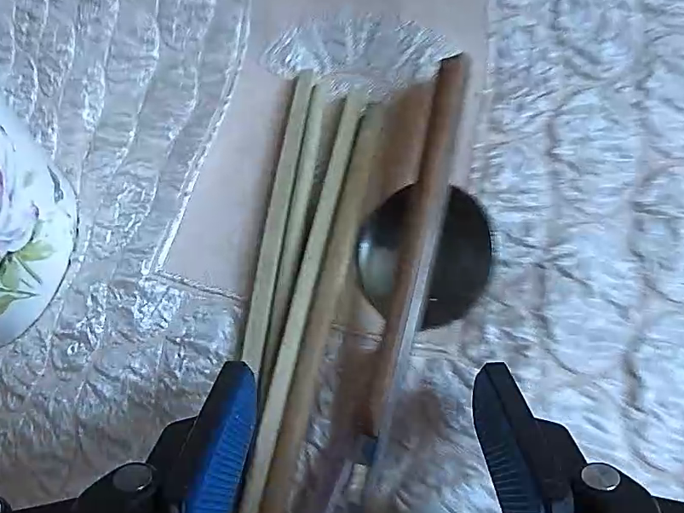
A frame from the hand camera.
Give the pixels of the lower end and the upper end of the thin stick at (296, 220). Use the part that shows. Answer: (271, 357) and (324, 83)
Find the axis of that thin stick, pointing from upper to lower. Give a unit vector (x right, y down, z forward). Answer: x=-0.14, y=0.93, z=-0.34
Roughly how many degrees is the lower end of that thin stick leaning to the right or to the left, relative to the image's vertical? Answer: To the left by 11°
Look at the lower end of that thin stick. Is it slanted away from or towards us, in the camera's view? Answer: Towards us
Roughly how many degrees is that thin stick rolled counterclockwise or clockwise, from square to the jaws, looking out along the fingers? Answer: Clockwise by 9°
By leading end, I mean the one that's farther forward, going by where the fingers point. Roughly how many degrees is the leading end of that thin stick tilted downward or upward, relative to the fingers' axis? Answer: Upward by 54°
